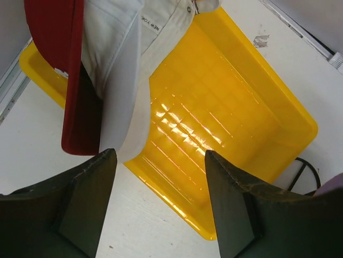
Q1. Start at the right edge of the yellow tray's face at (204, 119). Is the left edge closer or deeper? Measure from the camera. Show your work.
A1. Normal (right, down, forward): x=0.14, y=0.10, z=-0.99
Result: Closer

